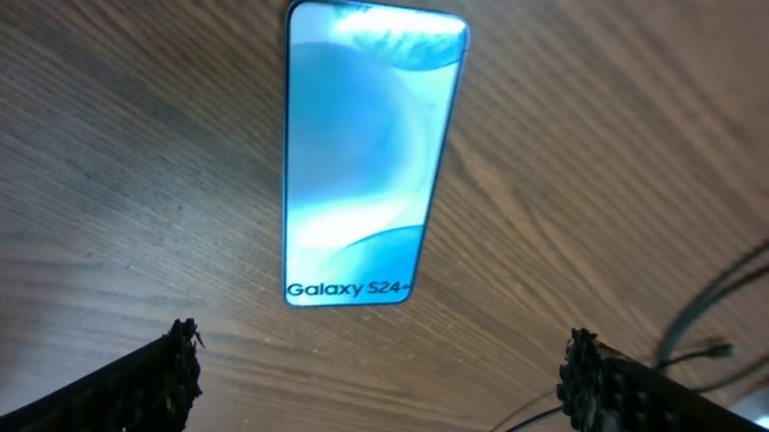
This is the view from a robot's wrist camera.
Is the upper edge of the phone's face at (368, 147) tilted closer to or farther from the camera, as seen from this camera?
Closer to the camera.
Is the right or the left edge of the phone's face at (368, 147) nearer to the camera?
The left edge.
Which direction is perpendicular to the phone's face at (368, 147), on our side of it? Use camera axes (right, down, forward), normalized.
x=0.19, y=0.51, z=-0.84
